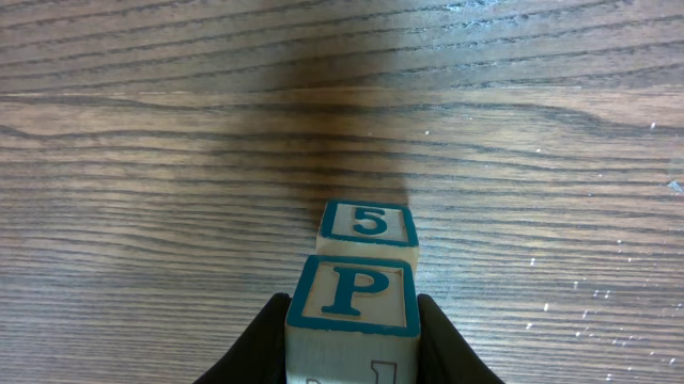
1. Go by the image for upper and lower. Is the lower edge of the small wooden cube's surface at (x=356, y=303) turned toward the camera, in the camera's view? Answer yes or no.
Yes
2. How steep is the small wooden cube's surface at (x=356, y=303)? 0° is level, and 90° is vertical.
88 degrees
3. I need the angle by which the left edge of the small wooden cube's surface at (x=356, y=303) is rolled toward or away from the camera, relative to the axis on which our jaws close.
Toward by 2 degrees
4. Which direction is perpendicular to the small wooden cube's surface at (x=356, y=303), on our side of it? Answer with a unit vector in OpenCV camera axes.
(0.05, -0.92, -0.39)
